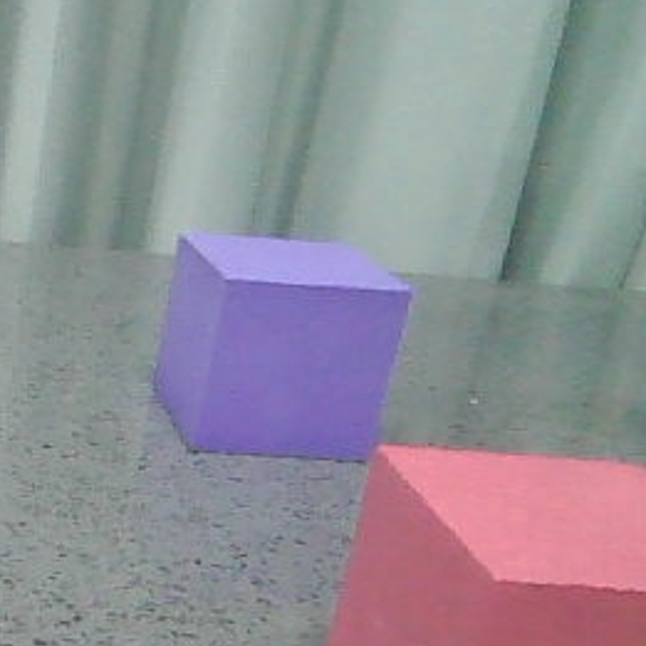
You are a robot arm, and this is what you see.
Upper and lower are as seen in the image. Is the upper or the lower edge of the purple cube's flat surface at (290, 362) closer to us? Upper
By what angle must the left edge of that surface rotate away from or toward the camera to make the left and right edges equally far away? Turn it 18 degrees away from the camera
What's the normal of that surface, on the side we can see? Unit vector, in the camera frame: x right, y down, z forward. [0.31, 0.33, -0.89]
